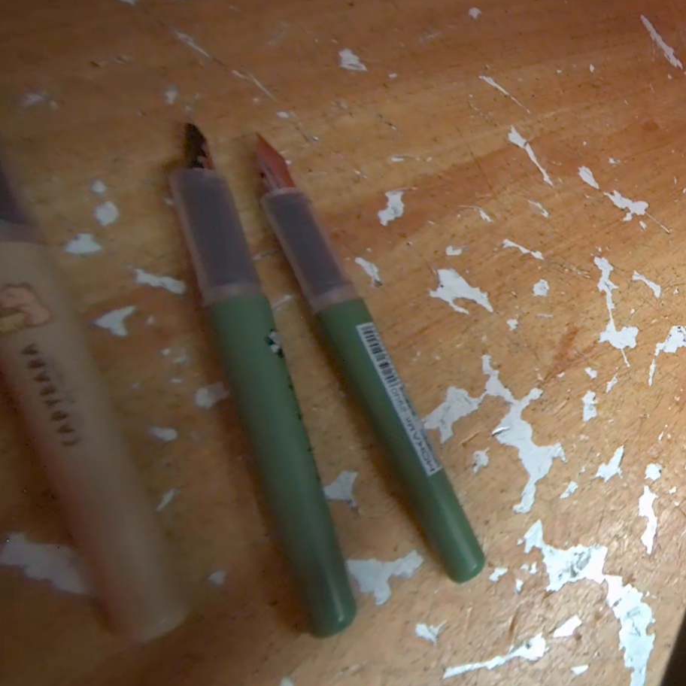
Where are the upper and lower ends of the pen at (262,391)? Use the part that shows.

(178,124) and (338,632)

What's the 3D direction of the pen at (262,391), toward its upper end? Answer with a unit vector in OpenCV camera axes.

x=-0.25, y=-0.95, z=0.16

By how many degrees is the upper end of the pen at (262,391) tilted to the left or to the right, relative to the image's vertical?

left by 17 degrees

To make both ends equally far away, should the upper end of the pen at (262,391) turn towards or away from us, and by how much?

turn it towards us by 8 degrees

